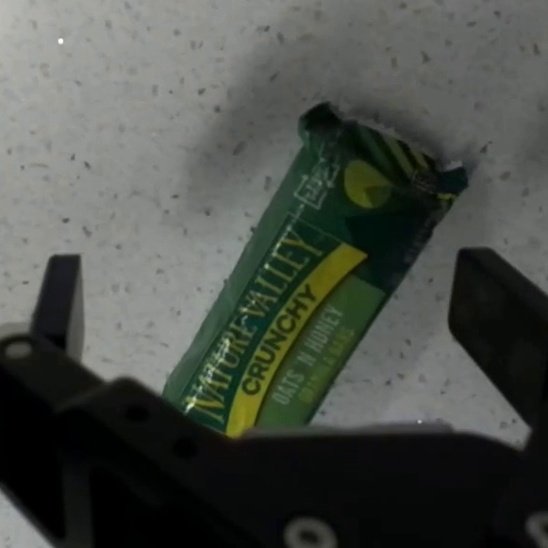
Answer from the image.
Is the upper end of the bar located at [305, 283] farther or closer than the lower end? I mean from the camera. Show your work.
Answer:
Ends: upper [396, 128]; lower [216, 436]
Axis, lower to upper (right, down, forward): x=0.49, y=-0.86, z=-0.17
Result: Closer.
